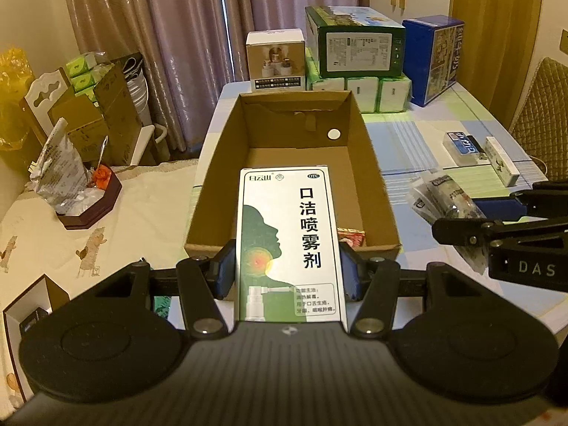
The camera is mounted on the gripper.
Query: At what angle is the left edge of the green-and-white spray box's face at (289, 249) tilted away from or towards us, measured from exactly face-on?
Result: 1 deg away
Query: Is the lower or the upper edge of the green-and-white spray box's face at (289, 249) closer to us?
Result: lower
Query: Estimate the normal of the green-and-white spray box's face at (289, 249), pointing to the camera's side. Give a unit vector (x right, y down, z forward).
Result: (-0.03, -0.47, -0.88)
